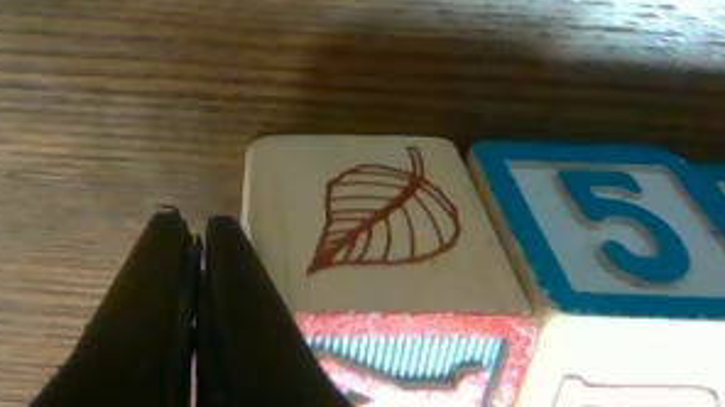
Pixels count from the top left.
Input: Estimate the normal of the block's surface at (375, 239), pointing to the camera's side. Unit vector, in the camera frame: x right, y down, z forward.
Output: (0.16, -0.72, -0.68)
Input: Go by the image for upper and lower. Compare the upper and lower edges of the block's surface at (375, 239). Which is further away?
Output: the upper edge
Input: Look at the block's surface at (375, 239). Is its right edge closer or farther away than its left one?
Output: farther away
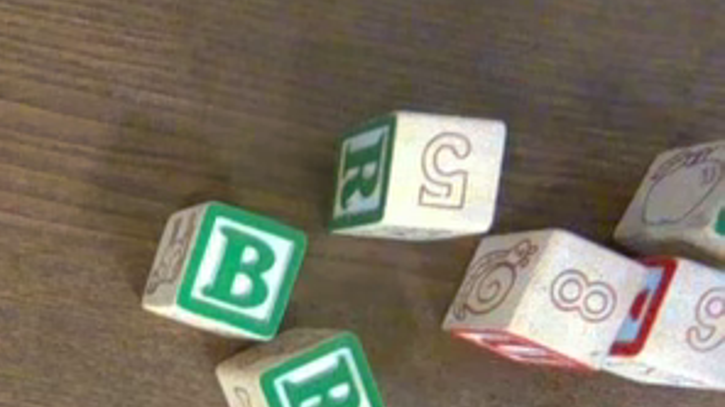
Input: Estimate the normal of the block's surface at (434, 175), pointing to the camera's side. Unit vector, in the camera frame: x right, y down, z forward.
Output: (0.48, -0.12, -0.87)
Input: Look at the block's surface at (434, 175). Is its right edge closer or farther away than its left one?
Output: farther away
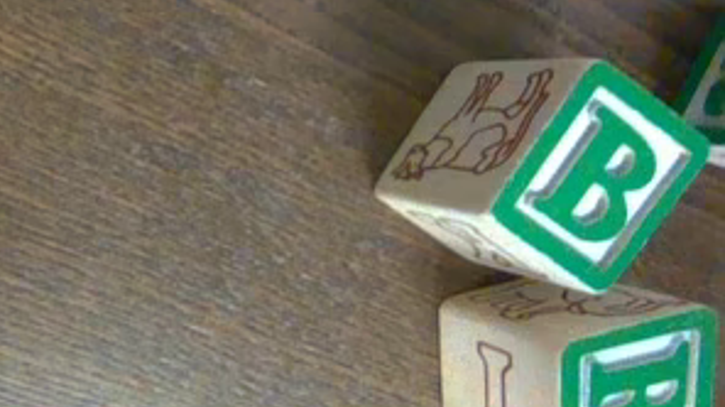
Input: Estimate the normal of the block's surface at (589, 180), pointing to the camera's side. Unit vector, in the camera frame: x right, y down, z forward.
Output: (0.53, 0.15, -0.83)
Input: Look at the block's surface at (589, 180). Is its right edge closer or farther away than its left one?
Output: farther away
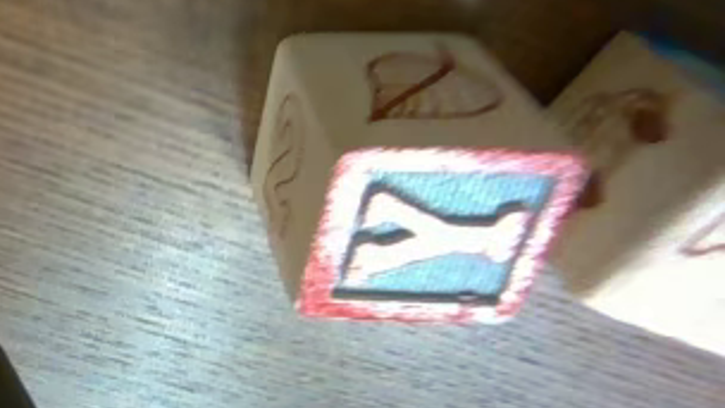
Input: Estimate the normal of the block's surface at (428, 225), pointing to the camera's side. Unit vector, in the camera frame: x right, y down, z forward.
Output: (0.28, 0.59, -0.76)
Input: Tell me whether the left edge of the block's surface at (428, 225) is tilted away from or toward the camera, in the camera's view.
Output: toward
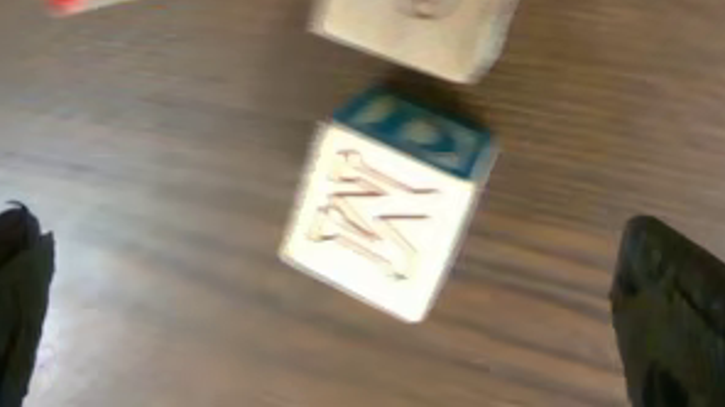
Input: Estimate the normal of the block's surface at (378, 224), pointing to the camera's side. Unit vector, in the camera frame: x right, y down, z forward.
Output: (-0.28, 0.32, -0.90)
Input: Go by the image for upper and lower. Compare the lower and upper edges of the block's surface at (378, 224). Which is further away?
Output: the lower edge
